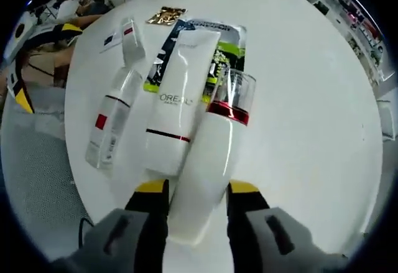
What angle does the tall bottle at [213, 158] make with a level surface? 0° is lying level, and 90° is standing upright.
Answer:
0 degrees
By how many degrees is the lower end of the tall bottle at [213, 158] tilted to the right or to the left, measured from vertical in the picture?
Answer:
21 degrees left
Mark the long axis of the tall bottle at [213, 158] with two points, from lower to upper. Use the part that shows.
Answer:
[176, 241] and [241, 70]
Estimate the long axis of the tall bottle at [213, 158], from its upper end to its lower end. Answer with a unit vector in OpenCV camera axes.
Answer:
x=-0.35, y=0.93, z=-0.11
